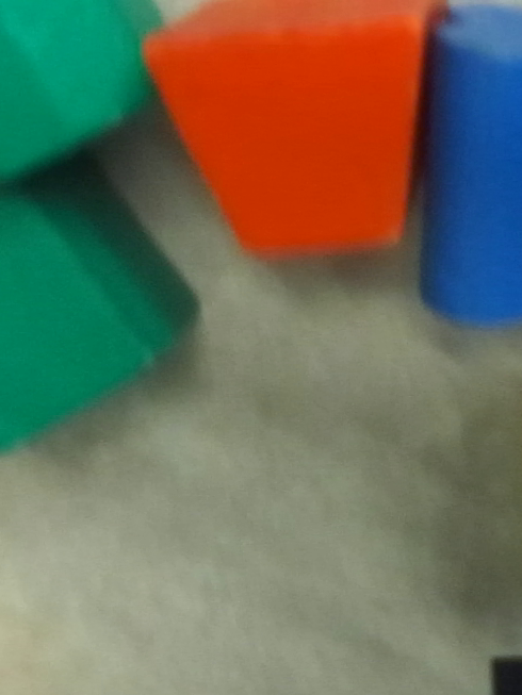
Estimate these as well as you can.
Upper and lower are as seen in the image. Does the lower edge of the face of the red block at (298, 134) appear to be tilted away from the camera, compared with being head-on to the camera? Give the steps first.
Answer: Normal (right, down, forward): x=-0.20, y=0.43, z=-0.88
Result: yes
